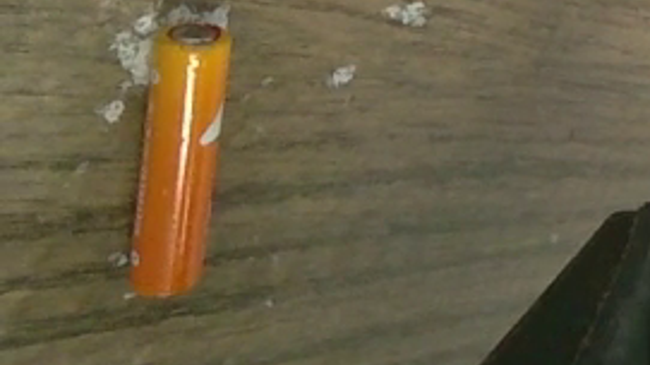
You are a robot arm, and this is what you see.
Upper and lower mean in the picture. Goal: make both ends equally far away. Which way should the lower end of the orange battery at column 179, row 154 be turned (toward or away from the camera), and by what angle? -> Turn it toward the camera by 30°
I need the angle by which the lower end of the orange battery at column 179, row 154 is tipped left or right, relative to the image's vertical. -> Left by 7°
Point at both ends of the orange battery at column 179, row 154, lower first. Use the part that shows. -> column 162, row 295 and column 195, row 22
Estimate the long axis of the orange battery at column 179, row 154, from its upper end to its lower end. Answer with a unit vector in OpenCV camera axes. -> x=-0.08, y=0.85, z=0.51
